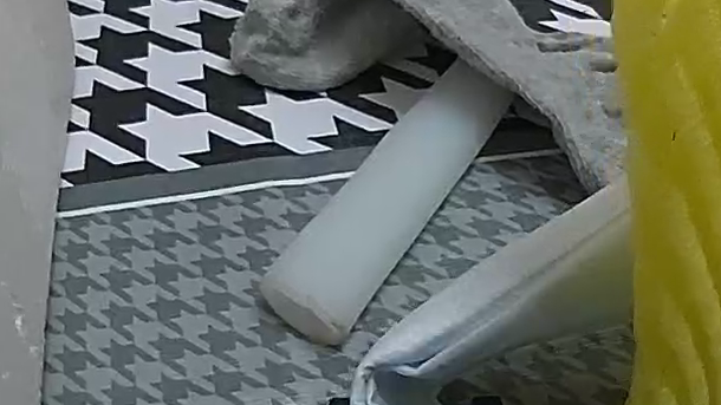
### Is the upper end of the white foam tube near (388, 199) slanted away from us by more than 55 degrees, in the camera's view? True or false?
false

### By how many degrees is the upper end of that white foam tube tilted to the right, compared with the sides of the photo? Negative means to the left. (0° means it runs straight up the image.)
38

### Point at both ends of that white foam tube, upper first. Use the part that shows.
(489, 74) and (289, 326)

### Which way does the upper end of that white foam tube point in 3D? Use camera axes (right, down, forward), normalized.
x=0.51, y=-0.61, z=0.60

